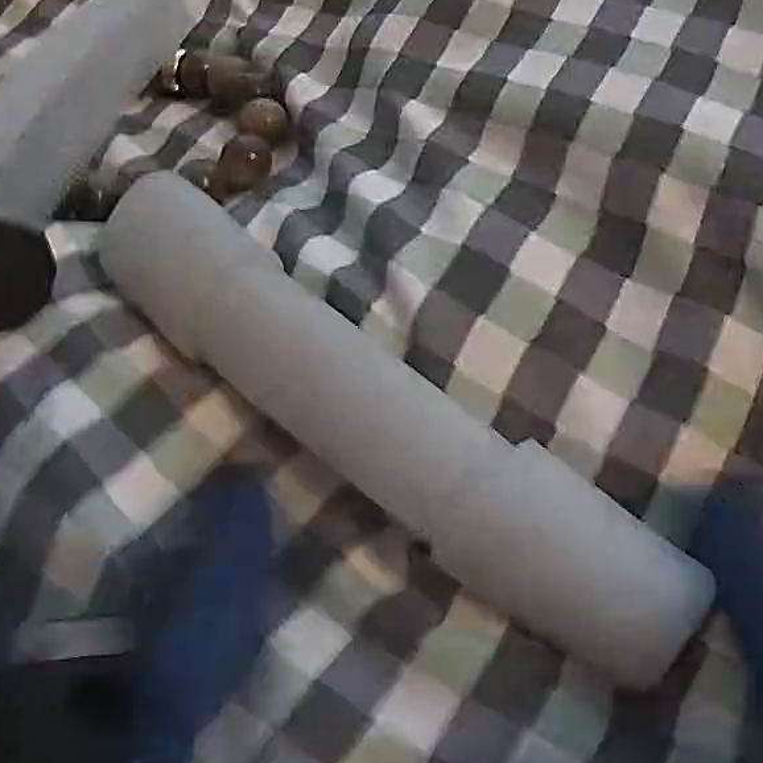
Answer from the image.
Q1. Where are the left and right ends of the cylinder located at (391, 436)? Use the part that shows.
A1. (117, 204) and (682, 648)

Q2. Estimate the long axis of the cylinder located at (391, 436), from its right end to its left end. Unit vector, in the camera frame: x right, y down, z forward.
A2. x=-0.74, y=-0.57, z=0.34

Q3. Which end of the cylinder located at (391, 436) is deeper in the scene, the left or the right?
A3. Left.

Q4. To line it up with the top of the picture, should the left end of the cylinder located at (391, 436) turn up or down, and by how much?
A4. Turn it 38° down.

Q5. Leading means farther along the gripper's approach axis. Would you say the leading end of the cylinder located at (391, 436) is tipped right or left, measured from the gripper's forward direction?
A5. Left.

